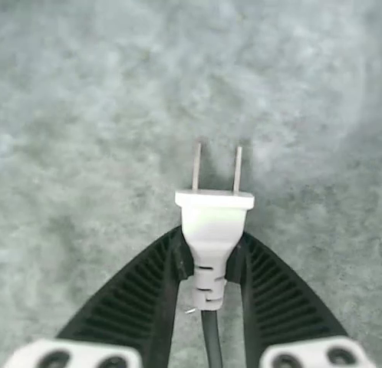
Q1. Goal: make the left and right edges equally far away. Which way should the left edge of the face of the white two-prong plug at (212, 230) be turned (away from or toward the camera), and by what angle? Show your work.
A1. Normal (right, down, forward): [-0.09, 0.37, -0.92]
Result: Turn it toward the camera by 2 deg

